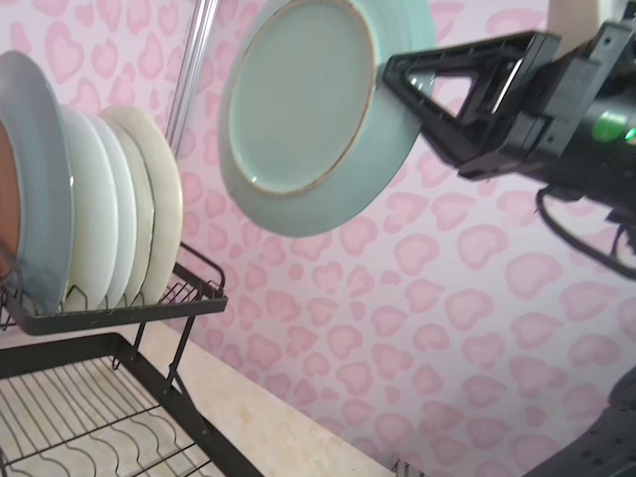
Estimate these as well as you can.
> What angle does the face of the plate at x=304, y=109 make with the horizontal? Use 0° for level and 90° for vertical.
89 degrees.
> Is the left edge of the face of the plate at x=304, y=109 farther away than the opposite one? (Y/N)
Y
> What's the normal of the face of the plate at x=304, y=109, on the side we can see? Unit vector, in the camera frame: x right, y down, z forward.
x=-0.47, y=-0.05, z=-0.88
